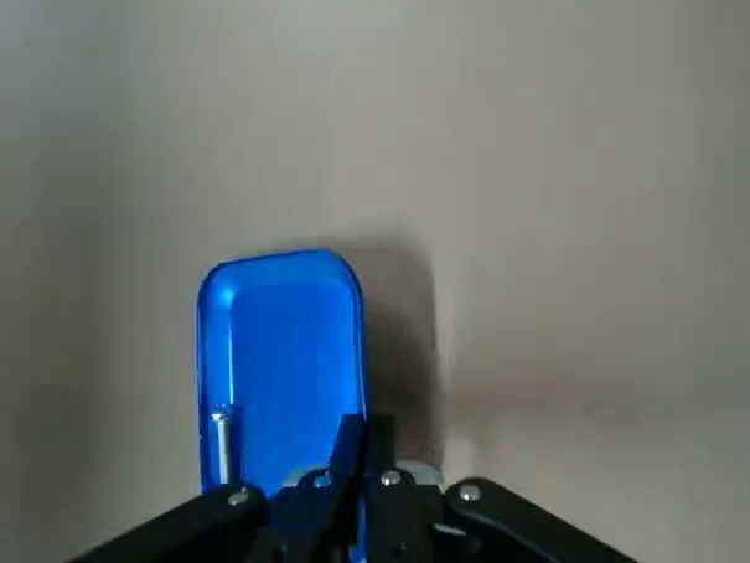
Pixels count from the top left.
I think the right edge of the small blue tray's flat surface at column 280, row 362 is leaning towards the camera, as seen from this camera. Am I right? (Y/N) Y
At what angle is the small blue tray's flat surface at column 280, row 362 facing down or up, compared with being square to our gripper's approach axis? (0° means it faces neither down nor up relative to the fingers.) 11 degrees up
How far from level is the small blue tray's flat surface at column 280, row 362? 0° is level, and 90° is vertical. 11 degrees
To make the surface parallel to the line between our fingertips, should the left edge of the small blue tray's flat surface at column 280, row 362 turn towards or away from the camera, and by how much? Turn it 8 degrees towards the camera
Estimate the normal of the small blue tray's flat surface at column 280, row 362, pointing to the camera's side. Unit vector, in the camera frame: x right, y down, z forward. (-0.19, -0.05, -0.98)
